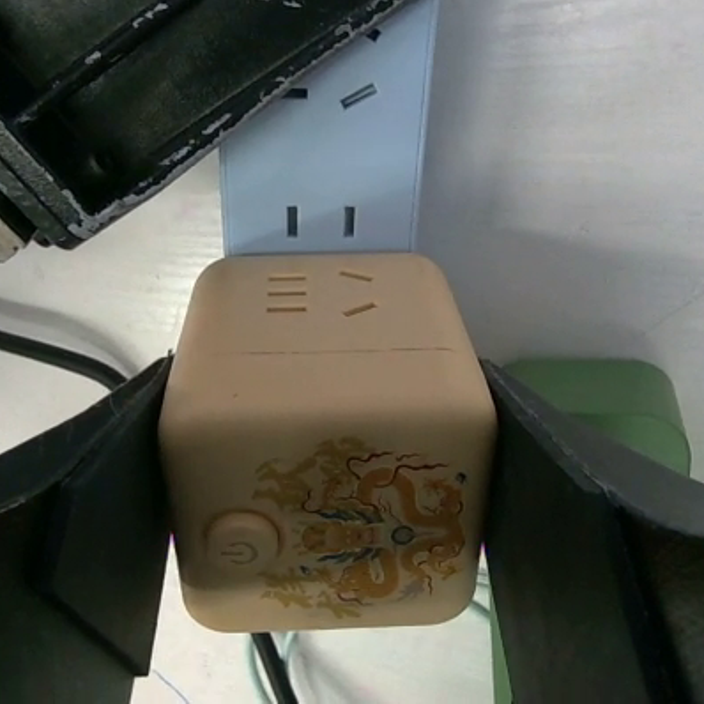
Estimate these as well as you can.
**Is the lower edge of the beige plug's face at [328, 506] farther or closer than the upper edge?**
Farther.

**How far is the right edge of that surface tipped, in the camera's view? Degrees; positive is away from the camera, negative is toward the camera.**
2

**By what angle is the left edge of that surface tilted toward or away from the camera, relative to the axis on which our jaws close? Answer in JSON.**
{"direction": "toward", "degrees": 2}

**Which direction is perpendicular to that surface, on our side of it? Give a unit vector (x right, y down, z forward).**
(0.06, 0.46, -0.89)

